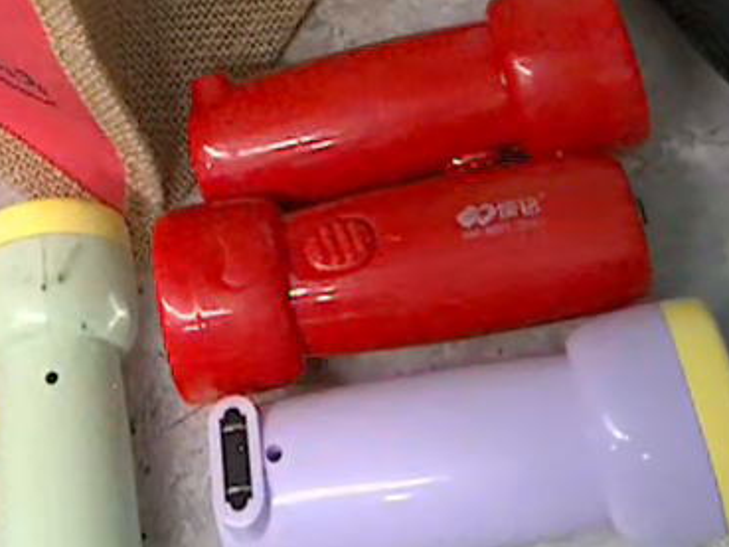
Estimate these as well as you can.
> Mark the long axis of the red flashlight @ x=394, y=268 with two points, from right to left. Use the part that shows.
x=641, y=213 and x=159, y=320
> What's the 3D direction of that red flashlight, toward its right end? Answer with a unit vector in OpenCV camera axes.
[0.97, -0.23, -0.02]
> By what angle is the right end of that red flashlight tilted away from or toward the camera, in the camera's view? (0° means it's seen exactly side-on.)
0 degrees.
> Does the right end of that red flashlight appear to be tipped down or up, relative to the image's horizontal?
Up.
